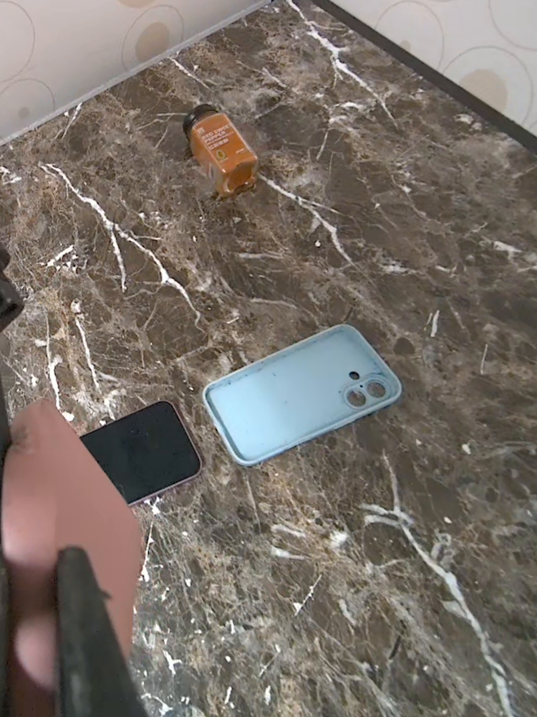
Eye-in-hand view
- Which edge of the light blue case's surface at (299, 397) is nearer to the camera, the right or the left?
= The left edge.
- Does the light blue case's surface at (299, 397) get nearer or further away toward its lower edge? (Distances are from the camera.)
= Nearer.
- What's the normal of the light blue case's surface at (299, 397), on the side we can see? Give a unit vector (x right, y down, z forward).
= x=0.10, y=-0.43, z=-0.90
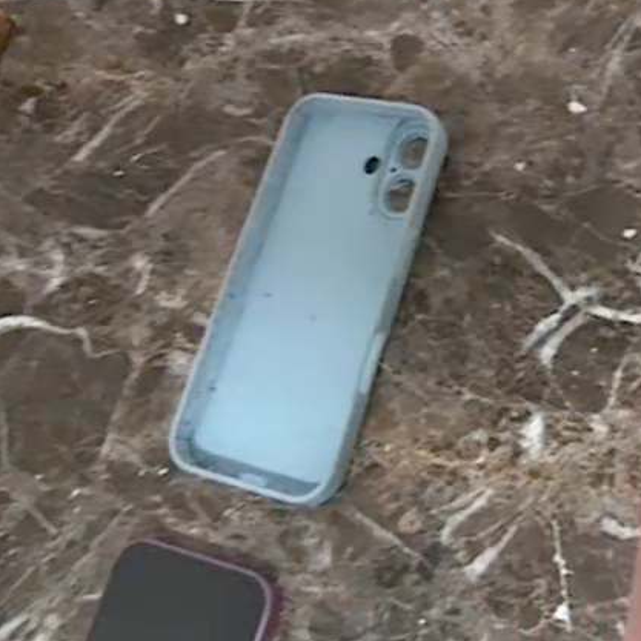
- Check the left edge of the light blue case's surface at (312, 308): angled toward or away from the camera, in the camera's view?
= Away.
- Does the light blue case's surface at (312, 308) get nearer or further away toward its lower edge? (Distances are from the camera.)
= Nearer.
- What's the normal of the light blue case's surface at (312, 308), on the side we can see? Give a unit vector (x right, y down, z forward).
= x=-0.55, y=-0.28, z=-0.79
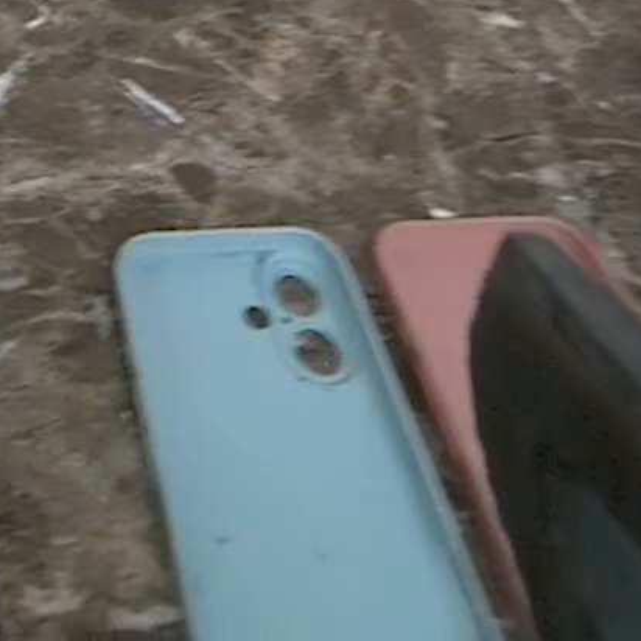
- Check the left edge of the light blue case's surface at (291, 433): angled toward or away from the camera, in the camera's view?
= Toward.
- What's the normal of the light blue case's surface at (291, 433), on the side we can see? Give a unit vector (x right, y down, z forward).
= x=0.25, y=-0.59, z=-0.77
